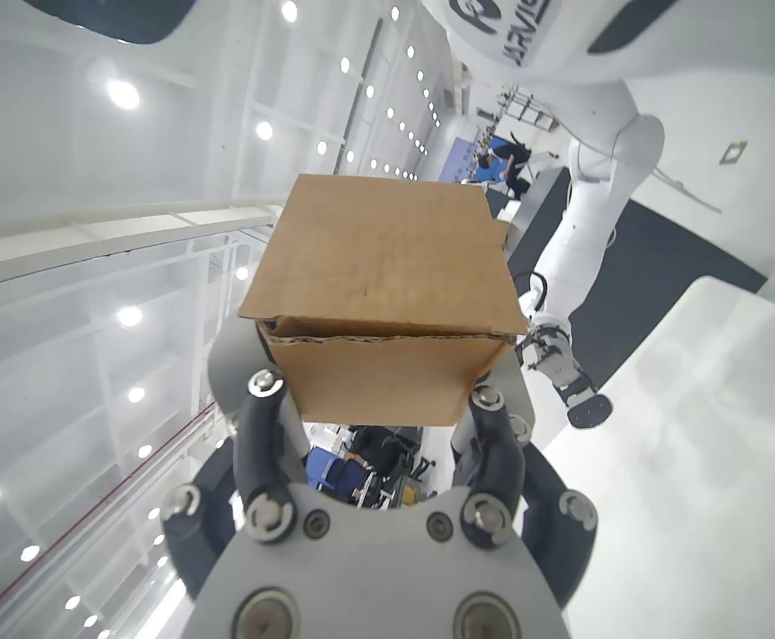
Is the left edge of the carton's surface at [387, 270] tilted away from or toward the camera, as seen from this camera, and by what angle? Toward by 5°
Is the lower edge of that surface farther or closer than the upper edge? Closer
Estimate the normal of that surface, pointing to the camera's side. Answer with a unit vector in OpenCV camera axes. x=0.06, y=-0.58, z=-0.81
